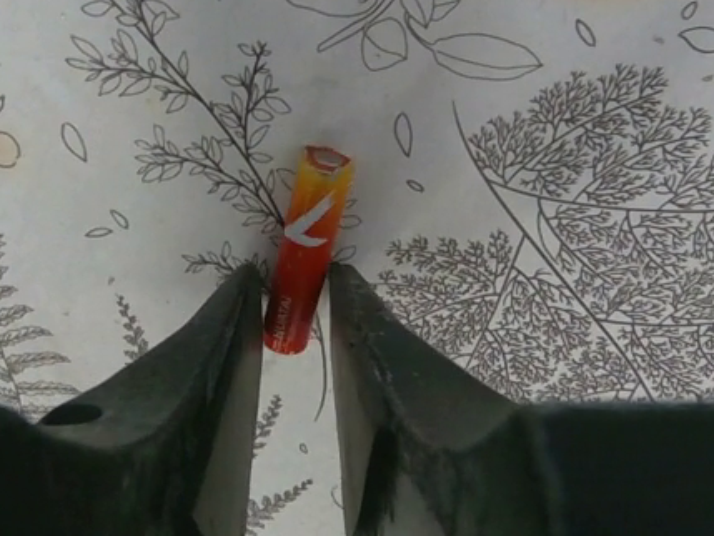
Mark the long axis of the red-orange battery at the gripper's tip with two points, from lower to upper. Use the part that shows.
(x=279, y=353) and (x=331, y=149)
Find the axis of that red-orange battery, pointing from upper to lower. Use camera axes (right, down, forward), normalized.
(-0.25, 0.82, 0.52)
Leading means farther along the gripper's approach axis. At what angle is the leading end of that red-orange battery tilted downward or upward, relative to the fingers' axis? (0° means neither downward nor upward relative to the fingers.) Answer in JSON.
{"direction": "up", "degrees": 67}
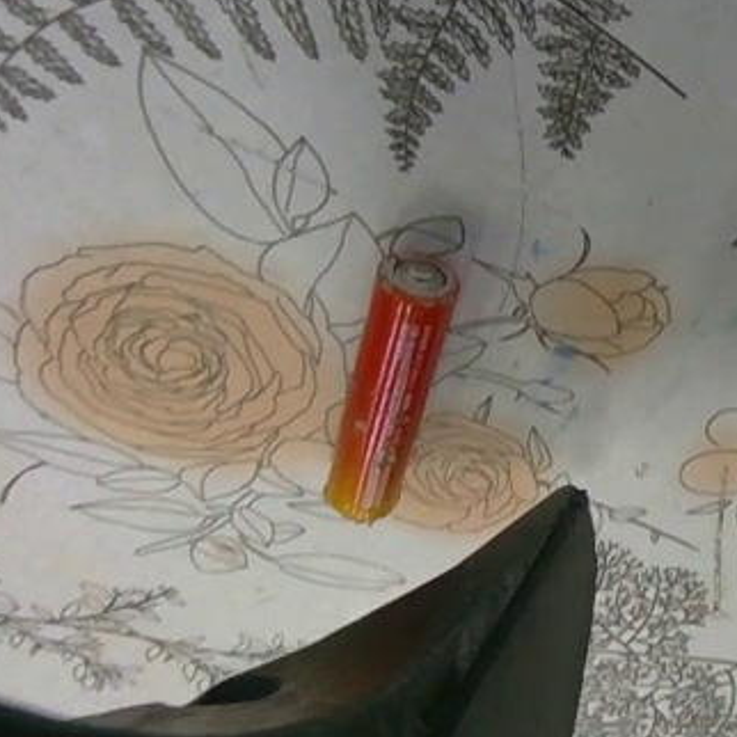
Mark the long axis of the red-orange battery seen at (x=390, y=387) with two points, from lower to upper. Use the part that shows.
(x=356, y=520) and (x=423, y=256)
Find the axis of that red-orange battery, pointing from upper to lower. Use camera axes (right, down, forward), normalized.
(-0.17, 0.78, 0.61)
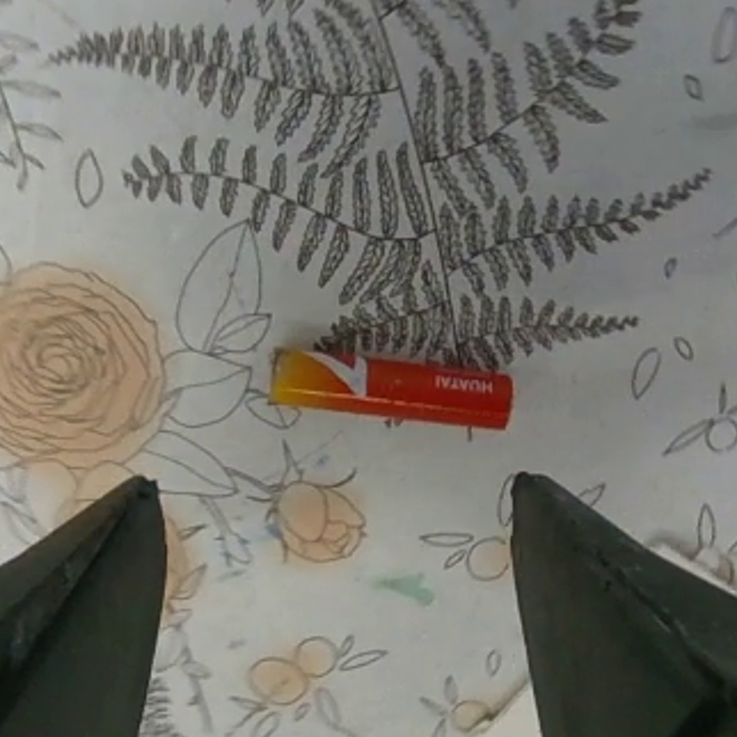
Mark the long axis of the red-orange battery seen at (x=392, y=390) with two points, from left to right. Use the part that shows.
(x=273, y=376) and (x=512, y=404)
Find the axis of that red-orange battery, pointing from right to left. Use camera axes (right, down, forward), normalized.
(-0.99, -0.12, -0.07)
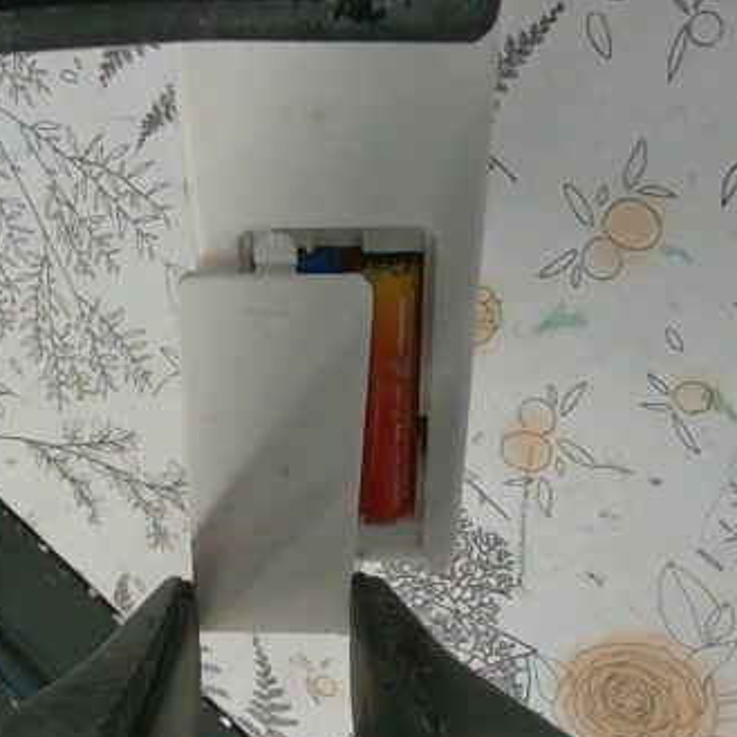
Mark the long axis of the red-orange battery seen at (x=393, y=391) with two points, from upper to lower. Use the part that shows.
(x=401, y=255) and (x=384, y=524)
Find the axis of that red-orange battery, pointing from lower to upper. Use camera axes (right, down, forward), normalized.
(0.04, -0.92, -0.39)
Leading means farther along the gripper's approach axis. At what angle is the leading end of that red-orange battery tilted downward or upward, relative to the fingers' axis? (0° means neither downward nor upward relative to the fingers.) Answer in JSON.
{"direction": "up", "degrees": 69}
